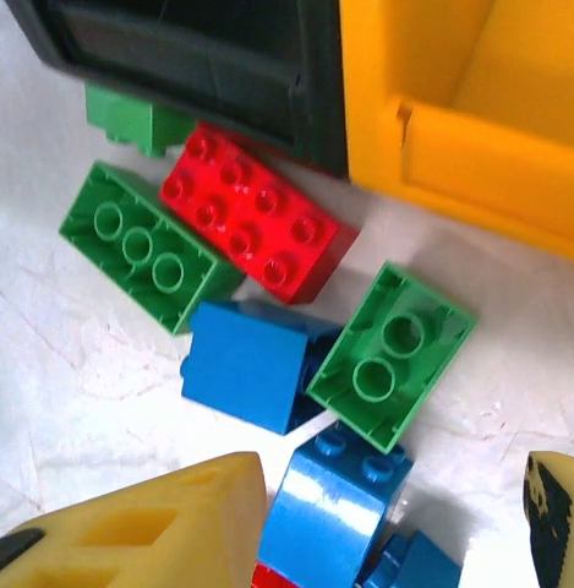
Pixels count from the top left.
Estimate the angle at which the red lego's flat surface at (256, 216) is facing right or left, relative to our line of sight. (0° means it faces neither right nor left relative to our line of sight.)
31° left
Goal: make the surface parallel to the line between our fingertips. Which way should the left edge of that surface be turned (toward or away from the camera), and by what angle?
turn it 16° toward the camera
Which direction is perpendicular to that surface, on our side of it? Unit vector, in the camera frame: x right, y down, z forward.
x=-0.47, y=0.02, z=-0.88
